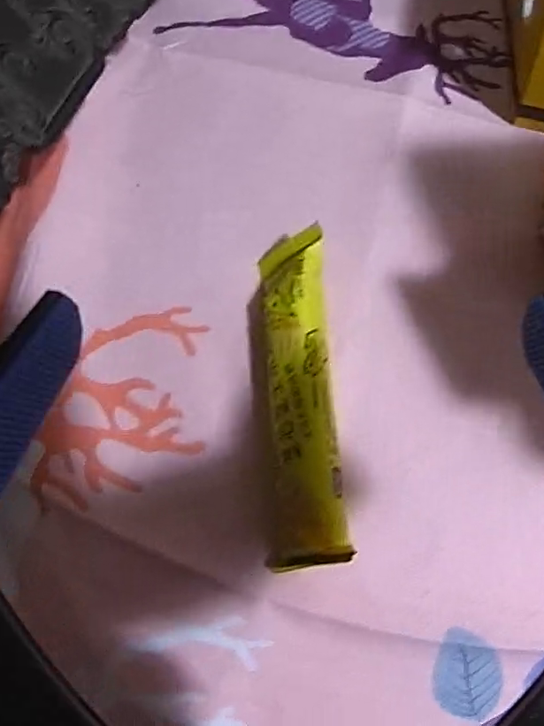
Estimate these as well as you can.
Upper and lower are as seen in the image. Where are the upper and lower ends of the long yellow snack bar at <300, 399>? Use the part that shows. <287, 225> and <315, 569>
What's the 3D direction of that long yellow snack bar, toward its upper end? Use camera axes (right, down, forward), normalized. [-0.05, -0.94, 0.33]
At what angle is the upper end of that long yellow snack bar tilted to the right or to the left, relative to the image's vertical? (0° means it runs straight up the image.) Left by 5 deg
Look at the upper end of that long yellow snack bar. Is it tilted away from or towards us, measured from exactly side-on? Away
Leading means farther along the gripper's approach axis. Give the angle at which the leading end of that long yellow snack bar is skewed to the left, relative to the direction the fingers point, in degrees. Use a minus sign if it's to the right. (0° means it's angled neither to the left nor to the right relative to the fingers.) 5
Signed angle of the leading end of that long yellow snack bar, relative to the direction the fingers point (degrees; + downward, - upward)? -32
